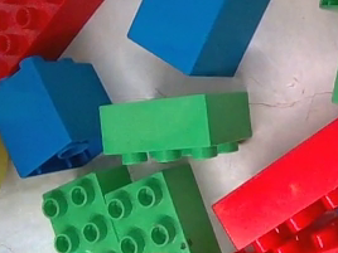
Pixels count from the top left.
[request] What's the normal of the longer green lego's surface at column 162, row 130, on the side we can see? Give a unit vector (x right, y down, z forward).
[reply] (-0.59, 0.08, -0.80)
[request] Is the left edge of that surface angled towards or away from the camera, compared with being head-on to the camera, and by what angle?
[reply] Away from the camera by 37 degrees
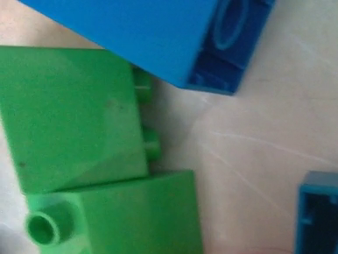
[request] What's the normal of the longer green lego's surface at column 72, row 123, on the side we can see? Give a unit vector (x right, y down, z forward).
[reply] (0.29, -0.02, -0.96)
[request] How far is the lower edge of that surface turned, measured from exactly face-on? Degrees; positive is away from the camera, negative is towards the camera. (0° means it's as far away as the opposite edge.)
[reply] -1
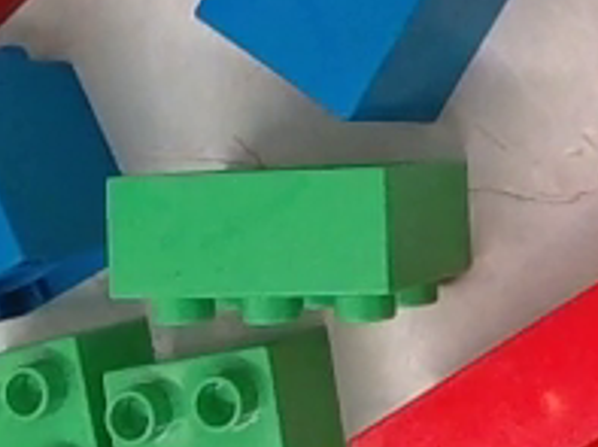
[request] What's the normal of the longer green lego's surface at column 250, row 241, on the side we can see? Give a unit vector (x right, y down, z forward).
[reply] (-0.50, 0.07, -0.86)
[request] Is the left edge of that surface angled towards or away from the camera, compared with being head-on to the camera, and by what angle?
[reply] Away from the camera by 32 degrees
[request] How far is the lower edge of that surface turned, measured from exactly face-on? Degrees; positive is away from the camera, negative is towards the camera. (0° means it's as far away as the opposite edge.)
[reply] 6
